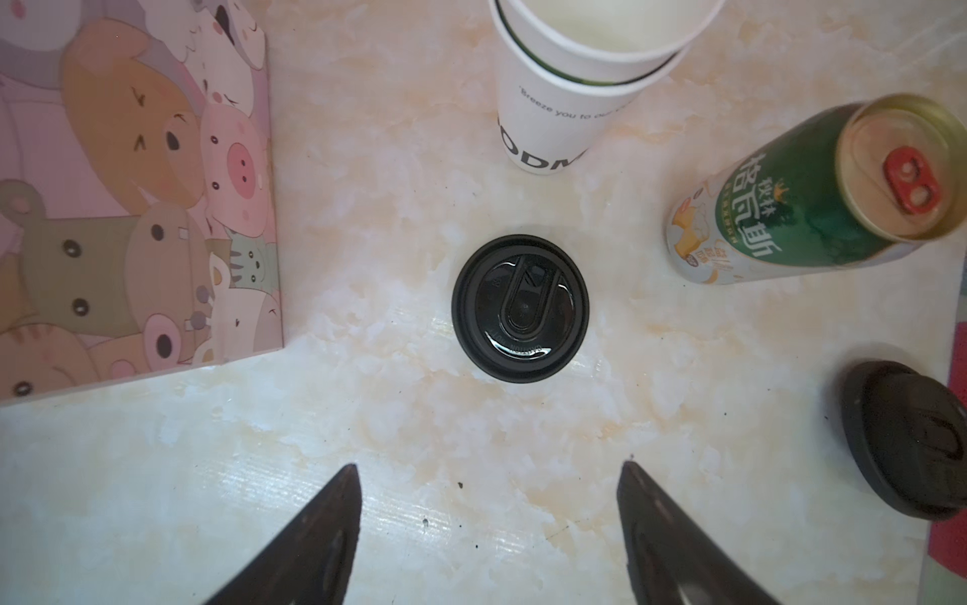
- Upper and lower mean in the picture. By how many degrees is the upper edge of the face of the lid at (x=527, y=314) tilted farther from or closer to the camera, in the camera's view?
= closer by 3 deg
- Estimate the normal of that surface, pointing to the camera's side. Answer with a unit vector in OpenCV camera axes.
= (0.03, 0.02, -1.00)
